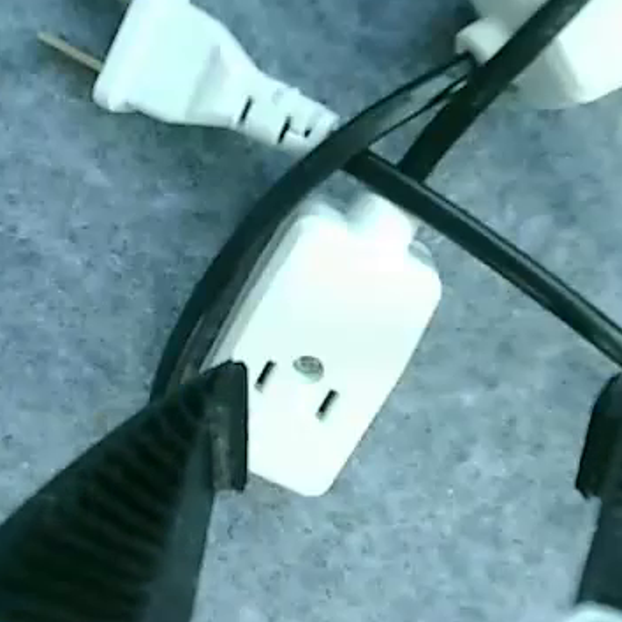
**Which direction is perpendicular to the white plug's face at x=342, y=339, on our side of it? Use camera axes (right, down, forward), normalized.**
(0.02, 0.36, -0.93)

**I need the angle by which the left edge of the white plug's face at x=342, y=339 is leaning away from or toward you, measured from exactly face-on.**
Toward by 4 deg.

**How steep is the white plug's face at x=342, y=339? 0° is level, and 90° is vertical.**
4 deg.

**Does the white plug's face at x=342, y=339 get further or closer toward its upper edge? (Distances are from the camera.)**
Closer.

